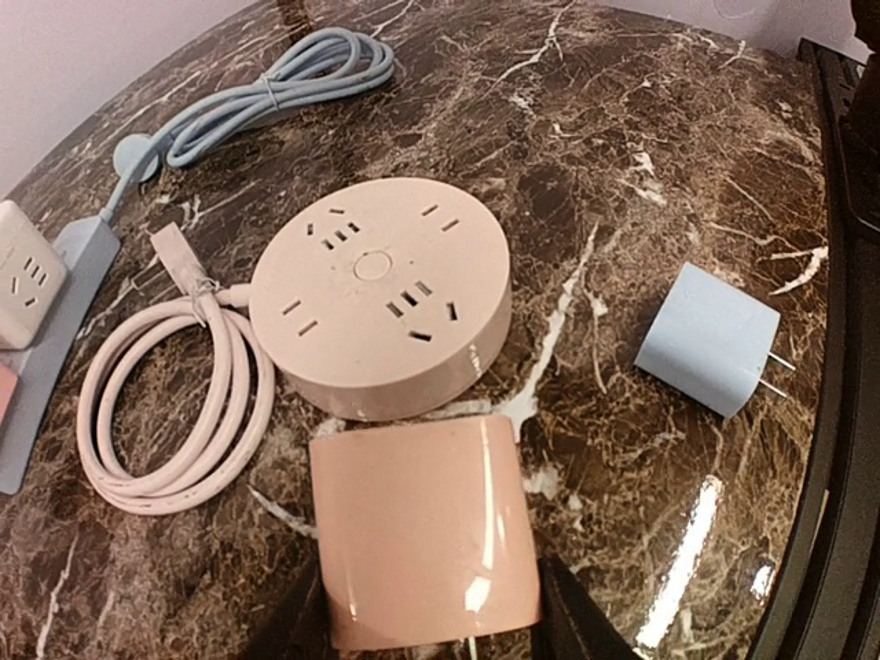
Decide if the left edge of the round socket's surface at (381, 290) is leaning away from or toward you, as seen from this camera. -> away from me
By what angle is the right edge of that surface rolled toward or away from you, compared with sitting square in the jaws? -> 7 deg toward me
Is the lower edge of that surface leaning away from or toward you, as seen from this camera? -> toward me
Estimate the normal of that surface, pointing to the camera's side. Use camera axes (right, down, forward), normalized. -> [-0.13, -0.54, -0.83]
